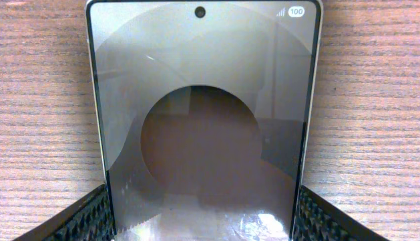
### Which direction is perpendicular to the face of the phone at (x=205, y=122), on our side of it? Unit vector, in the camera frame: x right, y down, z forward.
[0.00, 0.26, -0.97]

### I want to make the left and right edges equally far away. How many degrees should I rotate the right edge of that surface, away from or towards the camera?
Turn it away from the camera by 2 deg

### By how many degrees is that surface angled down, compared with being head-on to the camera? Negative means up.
16

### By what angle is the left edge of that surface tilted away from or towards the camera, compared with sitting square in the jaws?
Away from the camera by 1 deg

